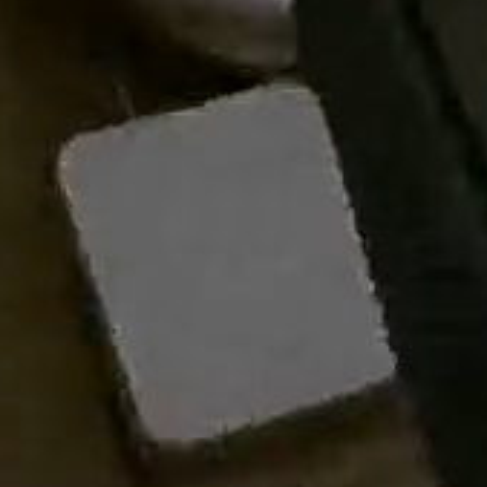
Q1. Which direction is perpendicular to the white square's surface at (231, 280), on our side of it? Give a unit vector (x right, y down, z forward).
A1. (0.12, -0.31, -0.94)

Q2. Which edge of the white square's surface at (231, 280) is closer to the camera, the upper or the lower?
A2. the lower edge

